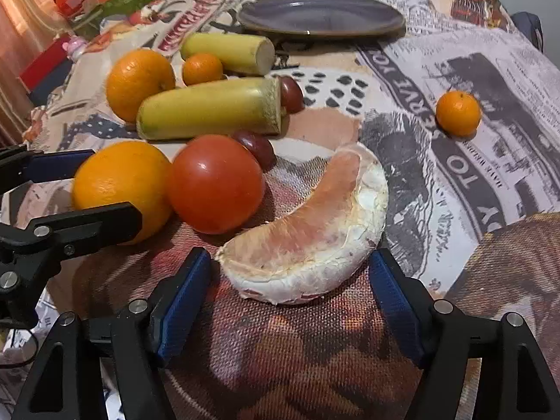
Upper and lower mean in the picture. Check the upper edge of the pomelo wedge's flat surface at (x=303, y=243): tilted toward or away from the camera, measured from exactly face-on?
Away

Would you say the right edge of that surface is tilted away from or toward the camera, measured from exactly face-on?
Toward

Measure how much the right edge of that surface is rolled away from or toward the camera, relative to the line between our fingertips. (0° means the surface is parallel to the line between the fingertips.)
11 degrees toward

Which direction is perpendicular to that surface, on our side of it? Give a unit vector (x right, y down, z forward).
x=-0.21, y=-0.67, z=-0.72

